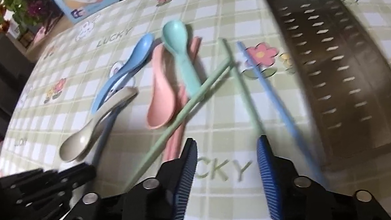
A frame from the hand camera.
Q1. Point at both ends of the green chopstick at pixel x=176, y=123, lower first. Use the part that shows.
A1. x=124, y=190 and x=230, y=57

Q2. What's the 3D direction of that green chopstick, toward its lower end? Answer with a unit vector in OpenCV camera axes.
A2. [-0.62, 0.78, -0.11]

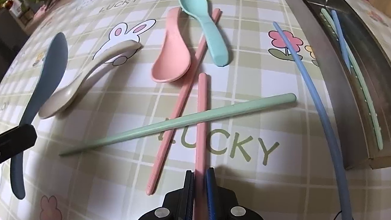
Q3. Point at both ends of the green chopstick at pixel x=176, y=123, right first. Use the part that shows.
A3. x=296, y=96 and x=59, y=154

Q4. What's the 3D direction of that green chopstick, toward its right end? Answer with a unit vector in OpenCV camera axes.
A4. [0.97, -0.23, -0.07]

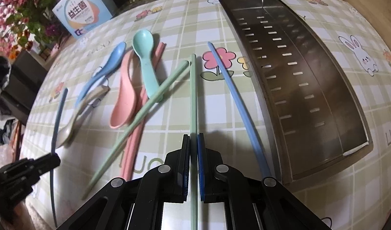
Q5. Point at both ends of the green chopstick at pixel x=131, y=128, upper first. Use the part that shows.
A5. x=187, y=60 and x=83, y=200

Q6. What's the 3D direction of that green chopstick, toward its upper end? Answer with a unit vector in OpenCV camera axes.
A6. [0.62, -0.78, 0.09]

